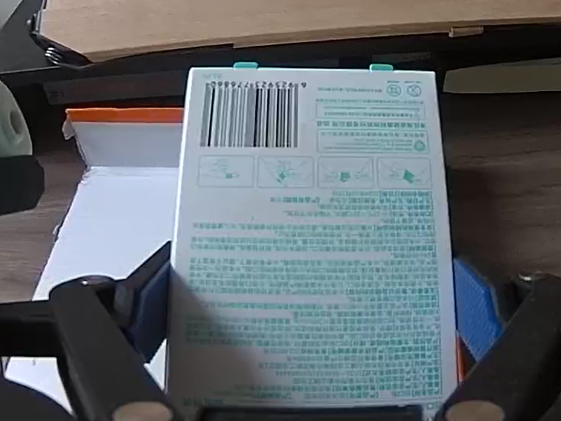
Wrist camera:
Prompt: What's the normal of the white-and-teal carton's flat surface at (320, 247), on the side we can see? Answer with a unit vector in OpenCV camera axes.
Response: (-0.02, -0.31, -0.95)

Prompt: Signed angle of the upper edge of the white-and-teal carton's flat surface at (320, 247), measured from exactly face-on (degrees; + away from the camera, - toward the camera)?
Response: 14

